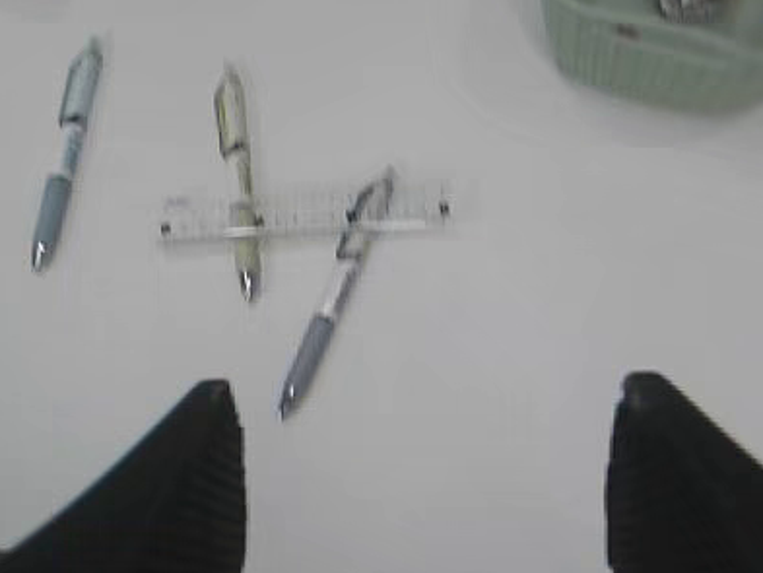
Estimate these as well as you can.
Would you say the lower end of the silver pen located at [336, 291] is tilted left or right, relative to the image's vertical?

left

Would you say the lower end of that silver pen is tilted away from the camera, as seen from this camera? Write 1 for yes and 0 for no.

0

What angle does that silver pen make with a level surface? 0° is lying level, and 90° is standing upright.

1°

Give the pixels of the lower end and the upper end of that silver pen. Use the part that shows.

[284, 420] and [385, 166]

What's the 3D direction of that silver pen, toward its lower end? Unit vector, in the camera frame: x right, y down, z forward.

[-0.34, 0.90, -0.27]

